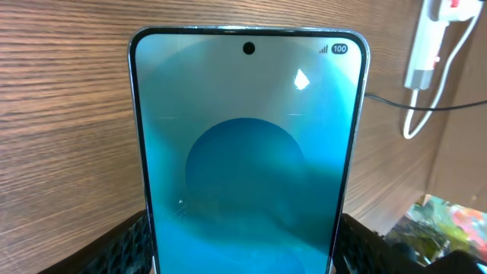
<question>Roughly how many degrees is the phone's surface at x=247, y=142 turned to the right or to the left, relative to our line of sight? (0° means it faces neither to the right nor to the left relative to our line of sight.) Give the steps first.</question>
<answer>Normal (right, down, forward): (0.02, 0.30, -0.95)
Result: 2° right</answer>
